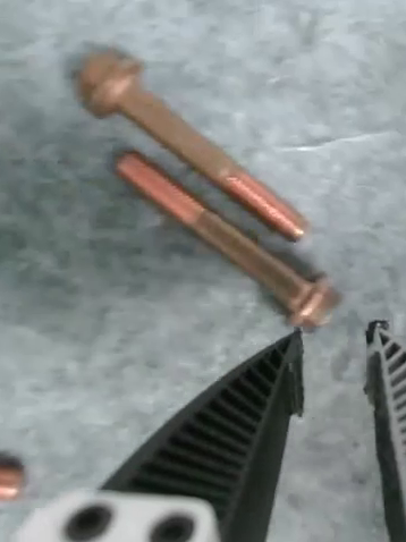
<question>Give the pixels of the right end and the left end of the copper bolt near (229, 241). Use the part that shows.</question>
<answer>(328, 317) and (120, 156)</answer>
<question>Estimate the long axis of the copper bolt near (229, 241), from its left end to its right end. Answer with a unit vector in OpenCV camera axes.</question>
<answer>[0.77, 0.62, -0.14]</answer>
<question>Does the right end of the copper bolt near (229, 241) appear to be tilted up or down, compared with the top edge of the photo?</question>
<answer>Down</answer>
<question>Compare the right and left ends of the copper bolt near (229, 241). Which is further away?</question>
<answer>The left end</answer>
